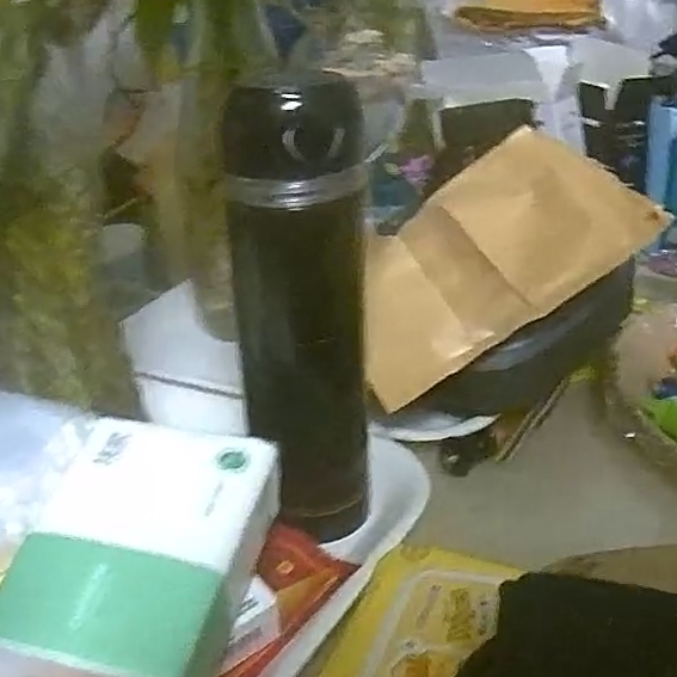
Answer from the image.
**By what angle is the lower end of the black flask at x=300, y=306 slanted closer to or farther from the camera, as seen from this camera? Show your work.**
Ends: lower x=325, y=541; upper x=277, y=74
Axis, upper to lower (right, down, forward): (0.07, 0.89, 0.45)
Result: 26° farther from the camera.

